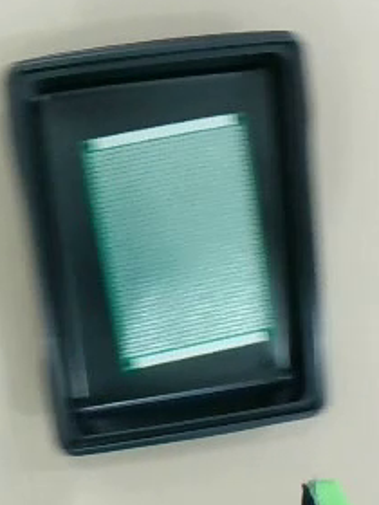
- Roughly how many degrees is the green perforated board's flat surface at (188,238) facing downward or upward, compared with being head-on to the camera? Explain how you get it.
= Normal (right, down, forward): (0.15, 0.15, -0.98)
Result: Downward by 7 deg.
